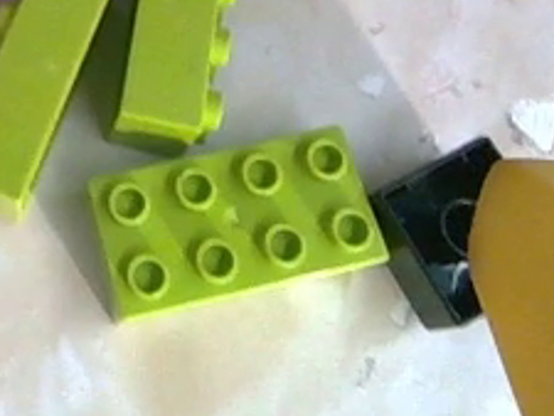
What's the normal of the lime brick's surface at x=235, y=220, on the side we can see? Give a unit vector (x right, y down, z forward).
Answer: (0.23, -0.18, -0.96)
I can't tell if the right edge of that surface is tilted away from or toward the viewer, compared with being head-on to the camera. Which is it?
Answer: away from the viewer
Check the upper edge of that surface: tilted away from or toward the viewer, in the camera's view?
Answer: away from the viewer
